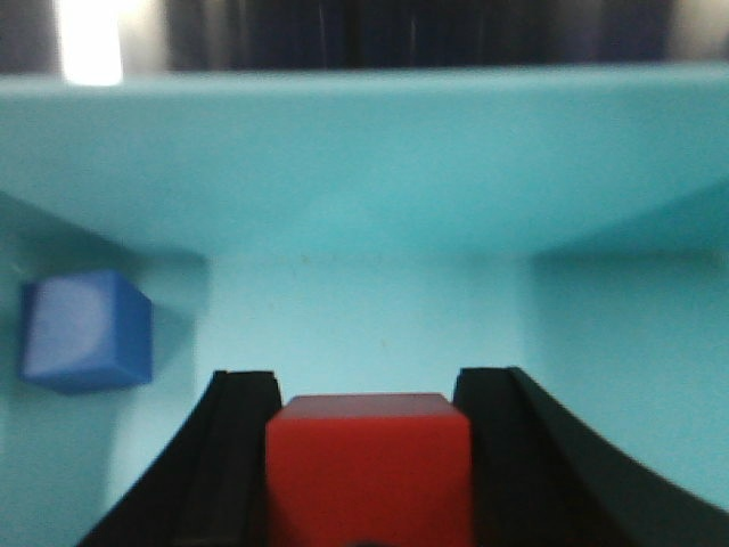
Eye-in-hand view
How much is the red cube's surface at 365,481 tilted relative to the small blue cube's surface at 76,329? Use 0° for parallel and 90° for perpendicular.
20 degrees
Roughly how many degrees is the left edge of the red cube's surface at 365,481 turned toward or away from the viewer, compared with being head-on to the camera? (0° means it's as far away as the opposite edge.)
2 degrees toward
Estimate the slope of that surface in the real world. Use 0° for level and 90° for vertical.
20 degrees
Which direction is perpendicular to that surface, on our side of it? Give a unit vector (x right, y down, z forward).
(0.03, 0.00, -1.00)
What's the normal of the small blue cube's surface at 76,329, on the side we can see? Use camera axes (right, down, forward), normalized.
(-0.02, -0.34, -0.94)
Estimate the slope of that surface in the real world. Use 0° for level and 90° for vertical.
1 degree
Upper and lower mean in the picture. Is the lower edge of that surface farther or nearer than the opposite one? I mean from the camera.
Nearer
